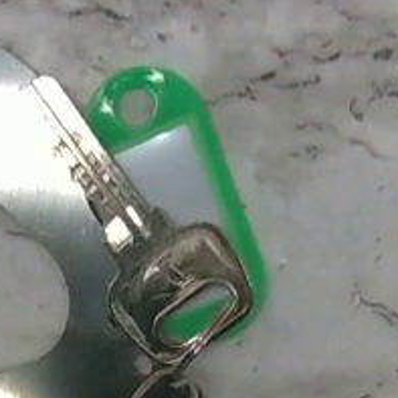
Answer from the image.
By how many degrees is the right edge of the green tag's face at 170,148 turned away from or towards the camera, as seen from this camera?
Towards by 4°.

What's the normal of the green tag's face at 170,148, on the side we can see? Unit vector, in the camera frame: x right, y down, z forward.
x=-0.04, y=0.02, z=-1.00

